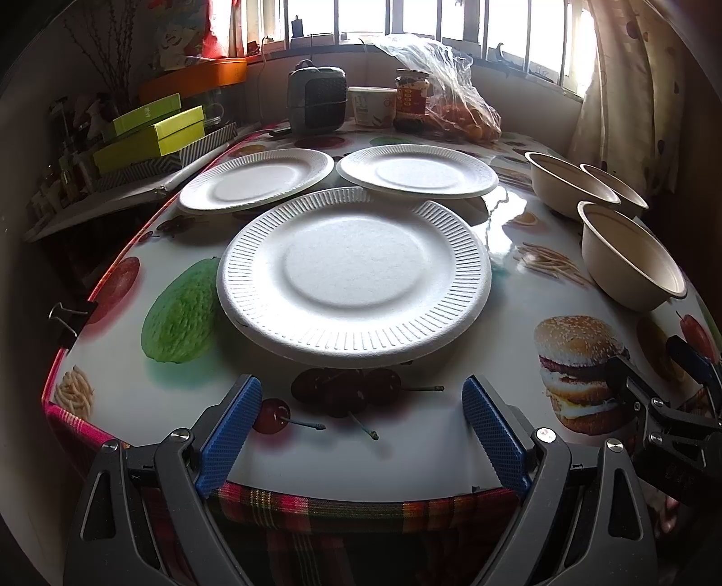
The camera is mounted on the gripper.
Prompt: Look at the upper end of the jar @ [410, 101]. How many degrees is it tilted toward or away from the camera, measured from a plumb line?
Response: 1° away from the camera.

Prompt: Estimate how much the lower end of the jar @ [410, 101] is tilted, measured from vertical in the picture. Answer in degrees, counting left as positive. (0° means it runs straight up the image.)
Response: 4

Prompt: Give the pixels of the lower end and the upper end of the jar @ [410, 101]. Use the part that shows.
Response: [408, 132] and [412, 69]

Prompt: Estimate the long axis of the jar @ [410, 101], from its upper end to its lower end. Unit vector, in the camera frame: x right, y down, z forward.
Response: (-0.01, 0.72, 0.70)

